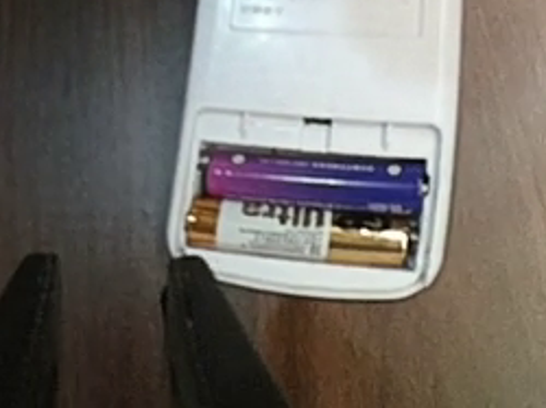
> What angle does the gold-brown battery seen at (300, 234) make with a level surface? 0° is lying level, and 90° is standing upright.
3°
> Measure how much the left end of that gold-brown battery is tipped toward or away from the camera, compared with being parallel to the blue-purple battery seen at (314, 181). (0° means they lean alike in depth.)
0°
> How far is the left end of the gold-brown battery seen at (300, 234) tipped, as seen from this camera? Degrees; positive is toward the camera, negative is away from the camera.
0
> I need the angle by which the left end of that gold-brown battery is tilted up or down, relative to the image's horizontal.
up by 5°
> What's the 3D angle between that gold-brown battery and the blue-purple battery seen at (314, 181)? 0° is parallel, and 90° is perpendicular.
0°
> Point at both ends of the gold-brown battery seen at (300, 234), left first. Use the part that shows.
(185, 222) and (415, 241)
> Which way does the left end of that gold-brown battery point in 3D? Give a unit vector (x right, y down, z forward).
x=-0.99, y=-0.11, z=0.05
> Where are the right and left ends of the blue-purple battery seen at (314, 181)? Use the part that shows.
(426, 188) and (203, 170)
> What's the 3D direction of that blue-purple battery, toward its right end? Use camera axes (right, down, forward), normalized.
x=0.99, y=0.11, z=-0.05
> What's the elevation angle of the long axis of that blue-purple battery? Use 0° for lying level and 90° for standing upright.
3°
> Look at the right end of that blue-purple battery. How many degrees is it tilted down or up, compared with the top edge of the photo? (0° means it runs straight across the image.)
down by 5°
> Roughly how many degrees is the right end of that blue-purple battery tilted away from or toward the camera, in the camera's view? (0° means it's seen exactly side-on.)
0°
